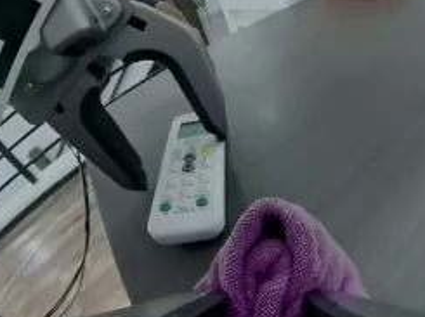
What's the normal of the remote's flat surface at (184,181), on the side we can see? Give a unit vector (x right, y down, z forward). [-0.26, -0.69, -0.67]
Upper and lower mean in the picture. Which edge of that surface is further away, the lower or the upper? the upper edge
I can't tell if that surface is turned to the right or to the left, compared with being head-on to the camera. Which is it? to the left
